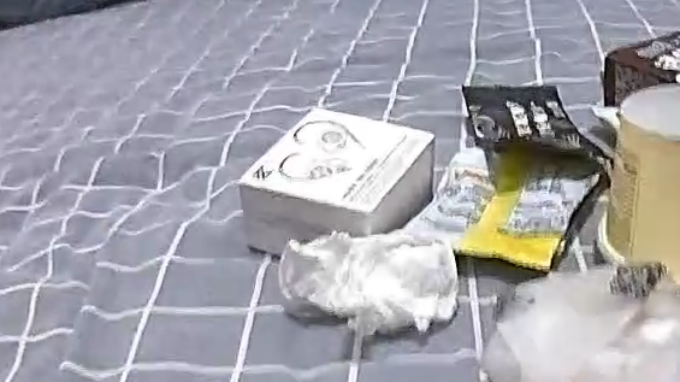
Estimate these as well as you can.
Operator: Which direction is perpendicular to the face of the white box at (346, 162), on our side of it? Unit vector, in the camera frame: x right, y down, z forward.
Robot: (-0.07, -0.81, -0.59)
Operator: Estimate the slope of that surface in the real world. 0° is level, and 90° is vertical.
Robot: 10 deg
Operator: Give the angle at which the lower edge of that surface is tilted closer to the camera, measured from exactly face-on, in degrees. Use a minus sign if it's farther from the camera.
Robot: 56
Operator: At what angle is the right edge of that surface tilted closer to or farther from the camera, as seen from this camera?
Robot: Closer to the camera by 6 deg
